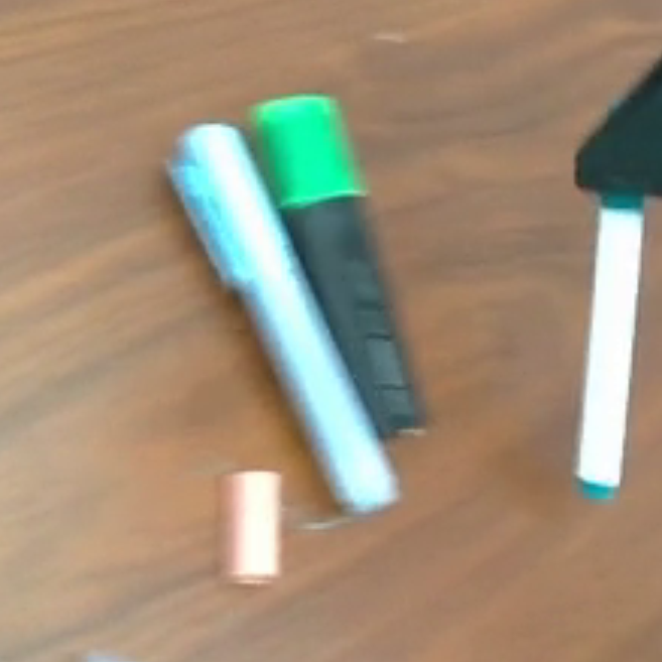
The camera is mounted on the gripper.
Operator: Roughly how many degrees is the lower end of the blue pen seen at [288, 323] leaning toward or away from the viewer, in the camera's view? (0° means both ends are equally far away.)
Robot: Toward the viewer by 6°
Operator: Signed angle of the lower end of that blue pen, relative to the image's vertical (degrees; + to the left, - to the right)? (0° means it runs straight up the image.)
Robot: -27
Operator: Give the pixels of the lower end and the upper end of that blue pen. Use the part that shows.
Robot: [381, 508] and [191, 130]
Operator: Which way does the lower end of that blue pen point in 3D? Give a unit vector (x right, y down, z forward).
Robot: x=0.45, y=0.89, z=-0.08
